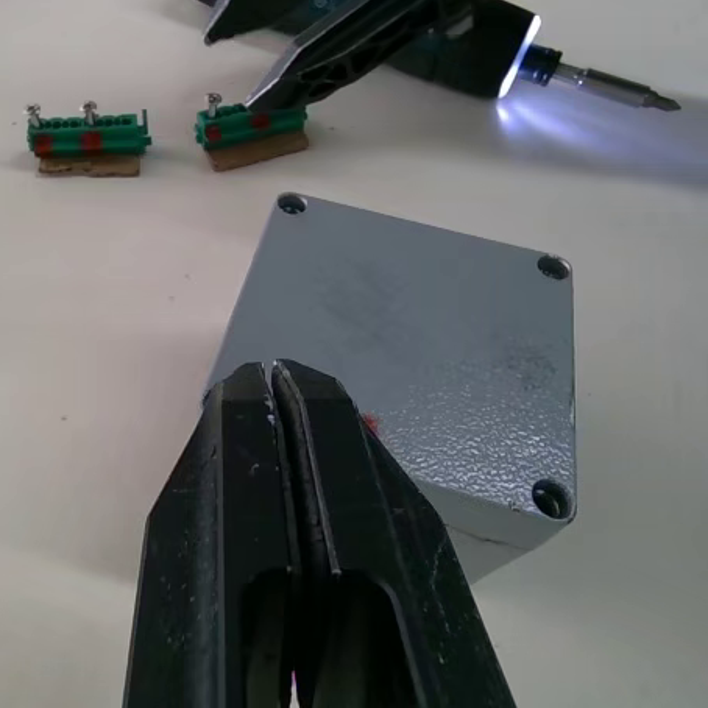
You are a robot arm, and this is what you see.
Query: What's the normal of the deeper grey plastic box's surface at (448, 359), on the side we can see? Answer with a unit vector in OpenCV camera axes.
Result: [0.21, -0.56, -0.80]
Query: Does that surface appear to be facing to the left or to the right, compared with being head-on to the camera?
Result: Right
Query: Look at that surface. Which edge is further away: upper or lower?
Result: Upper
